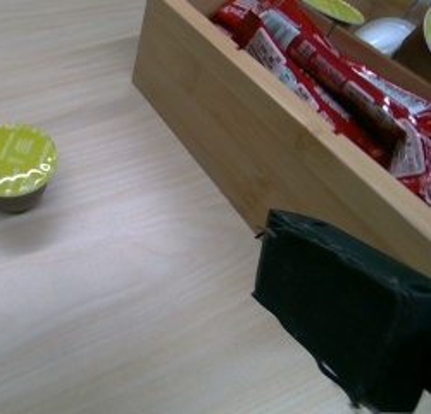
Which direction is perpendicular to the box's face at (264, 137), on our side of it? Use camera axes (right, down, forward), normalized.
(-0.76, 0.30, -0.58)
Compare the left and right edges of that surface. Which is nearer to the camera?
right
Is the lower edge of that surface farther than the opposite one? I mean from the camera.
yes
